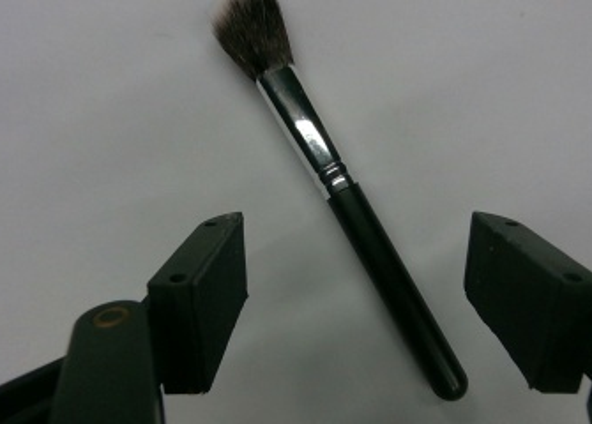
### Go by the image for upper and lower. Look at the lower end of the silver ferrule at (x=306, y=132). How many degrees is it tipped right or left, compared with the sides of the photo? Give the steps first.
Ends: lower (x=340, y=190); upper (x=269, y=70)
Result: 30 deg right

